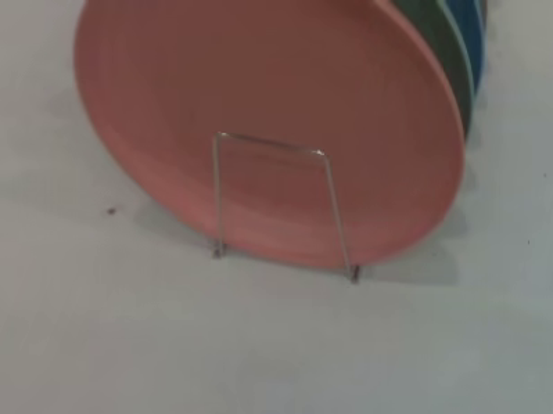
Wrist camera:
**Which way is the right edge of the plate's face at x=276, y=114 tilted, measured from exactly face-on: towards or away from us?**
Towards us

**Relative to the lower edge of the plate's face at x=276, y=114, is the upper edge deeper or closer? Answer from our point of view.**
Closer

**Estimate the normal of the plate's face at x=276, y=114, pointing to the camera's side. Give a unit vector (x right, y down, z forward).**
x=-0.23, y=0.73, z=-0.64

